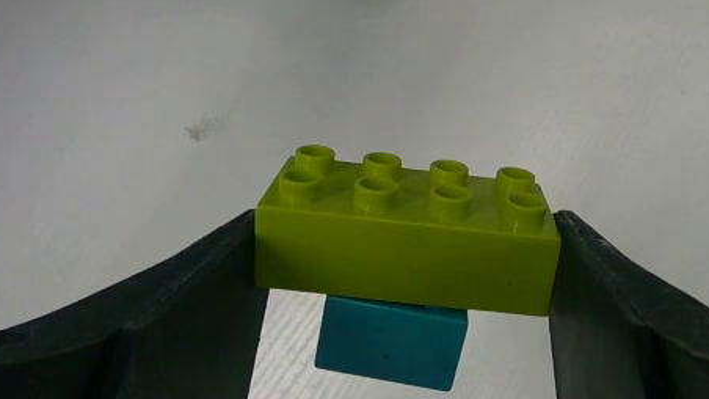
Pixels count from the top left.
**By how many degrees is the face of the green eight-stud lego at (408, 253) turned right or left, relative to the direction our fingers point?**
1 degree left.

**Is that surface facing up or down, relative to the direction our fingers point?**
Up.

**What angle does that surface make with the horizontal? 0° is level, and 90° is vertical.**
35 degrees.

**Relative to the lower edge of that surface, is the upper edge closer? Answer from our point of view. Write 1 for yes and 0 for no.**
1

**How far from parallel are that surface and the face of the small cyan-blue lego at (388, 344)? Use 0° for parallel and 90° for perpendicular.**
1 degree.

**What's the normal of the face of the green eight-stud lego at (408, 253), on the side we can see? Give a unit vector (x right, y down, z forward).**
[-0.12, 0.40, -0.91]

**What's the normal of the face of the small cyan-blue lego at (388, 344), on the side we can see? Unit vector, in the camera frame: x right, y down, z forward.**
[-0.12, 0.41, -0.90]

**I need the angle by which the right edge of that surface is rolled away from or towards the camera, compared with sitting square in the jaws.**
1 degree towards.

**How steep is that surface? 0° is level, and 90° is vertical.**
35 degrees.

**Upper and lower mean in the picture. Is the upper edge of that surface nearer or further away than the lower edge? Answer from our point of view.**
Nearer.

